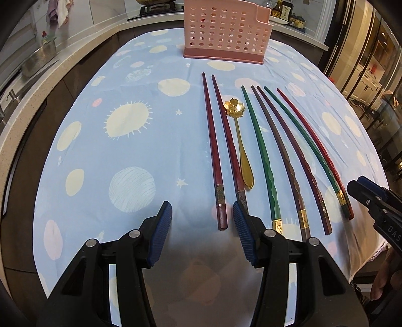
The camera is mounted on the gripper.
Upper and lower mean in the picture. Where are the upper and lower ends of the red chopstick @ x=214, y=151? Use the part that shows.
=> x=203, y=72 and x=223, y=230
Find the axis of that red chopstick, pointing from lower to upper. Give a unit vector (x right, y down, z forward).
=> (-0.06, -0.88, 0.47)
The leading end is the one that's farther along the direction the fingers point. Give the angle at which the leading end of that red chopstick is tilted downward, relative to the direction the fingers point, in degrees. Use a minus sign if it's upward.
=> -46
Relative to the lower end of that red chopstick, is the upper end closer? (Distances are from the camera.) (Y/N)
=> N
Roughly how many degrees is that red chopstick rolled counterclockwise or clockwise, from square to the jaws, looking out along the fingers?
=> 5° counterclockwise
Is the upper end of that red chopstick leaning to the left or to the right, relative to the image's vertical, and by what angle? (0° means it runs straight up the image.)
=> 7° to the left
